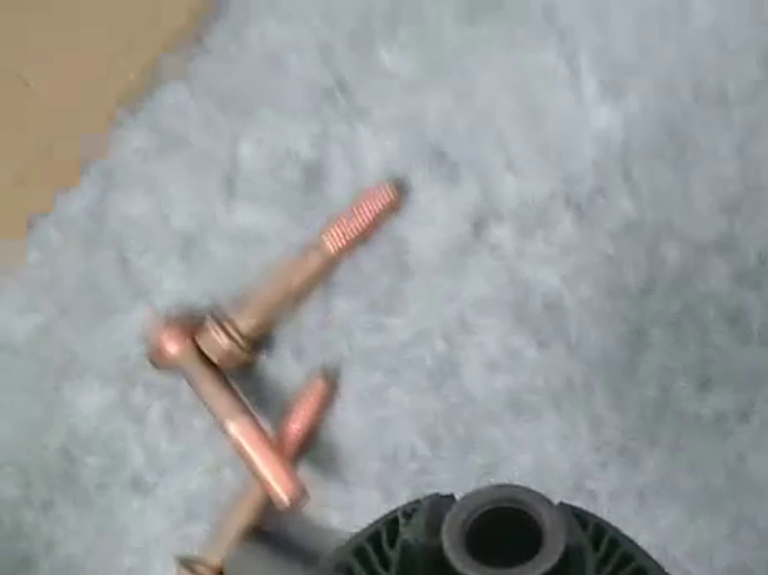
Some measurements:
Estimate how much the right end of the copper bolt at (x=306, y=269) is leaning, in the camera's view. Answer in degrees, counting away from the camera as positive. -5
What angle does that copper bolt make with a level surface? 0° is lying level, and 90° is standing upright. 4 deg.
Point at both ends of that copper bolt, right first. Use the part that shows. (x=397, y=183) and (x=210, y=359)
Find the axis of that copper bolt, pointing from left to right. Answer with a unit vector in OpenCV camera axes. (0.72, -0.69, -0.04)
